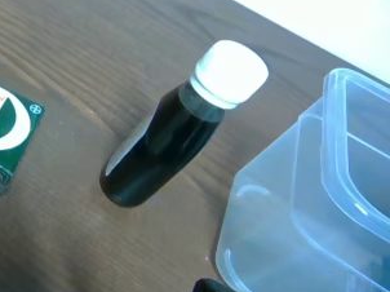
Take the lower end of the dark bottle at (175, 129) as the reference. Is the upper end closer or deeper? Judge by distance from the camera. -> closer
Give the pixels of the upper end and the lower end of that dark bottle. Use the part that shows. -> (249, 49) and (111, 199)
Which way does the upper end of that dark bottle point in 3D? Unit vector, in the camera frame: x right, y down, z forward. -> x=0.59, y=-0.64, z=-0.49
